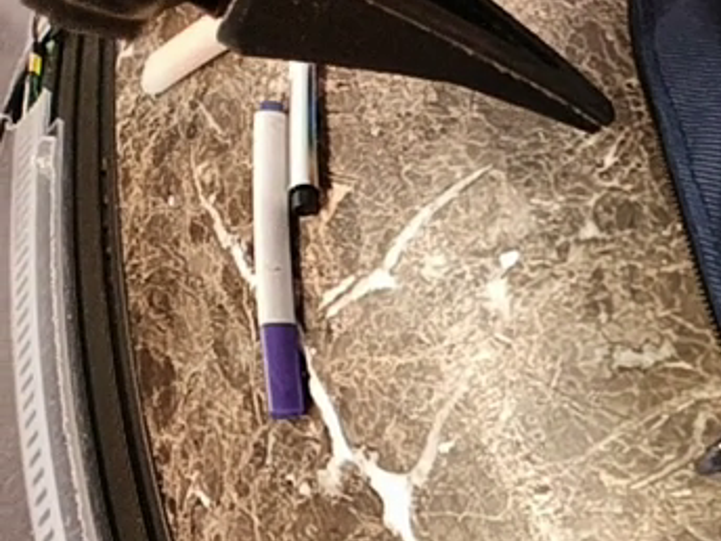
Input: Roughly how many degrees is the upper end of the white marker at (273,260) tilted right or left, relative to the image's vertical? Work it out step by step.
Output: Ends: upper (269,101); lower (288,418)
Result: 3° left
